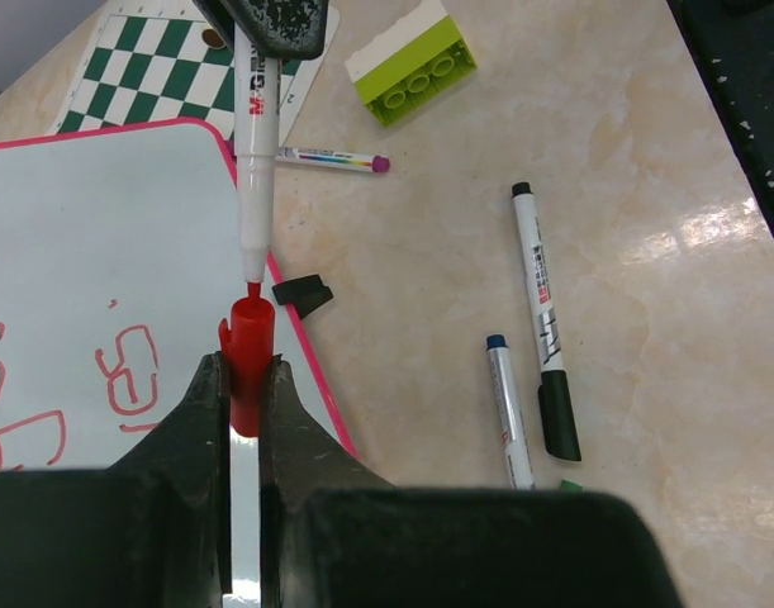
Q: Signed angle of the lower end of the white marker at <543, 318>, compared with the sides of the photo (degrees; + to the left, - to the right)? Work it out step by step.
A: Ends: lower <565, 460>; upper <521, 182>
Result: -9
